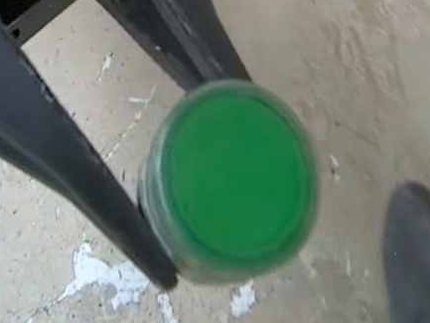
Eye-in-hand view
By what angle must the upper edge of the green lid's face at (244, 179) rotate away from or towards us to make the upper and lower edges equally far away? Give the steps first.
Normal (right, down, forward): x=0.16, y=-0.06, z=-0.98
Result: turn it 3 degrees towards us
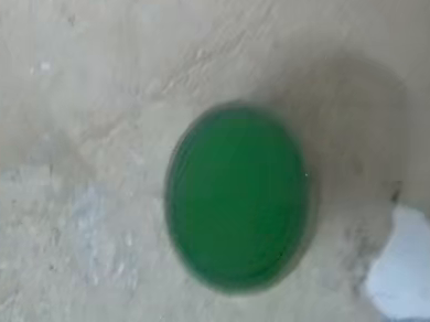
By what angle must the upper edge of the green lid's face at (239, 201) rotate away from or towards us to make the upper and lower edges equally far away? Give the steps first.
Normal (right, down, forward): x=-0.18, y=-0.04, z=-0.98
Result: 0 degrees
